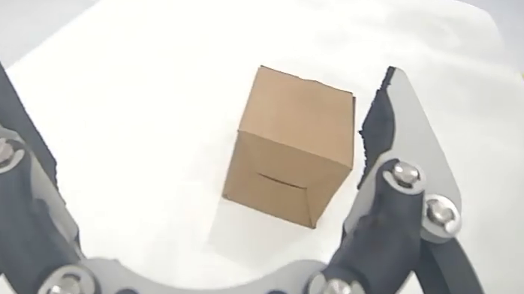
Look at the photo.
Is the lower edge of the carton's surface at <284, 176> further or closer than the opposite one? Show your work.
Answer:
Normal (right, down, forward): x=-0.20, y=0.74, z=-0.65
Result: Further
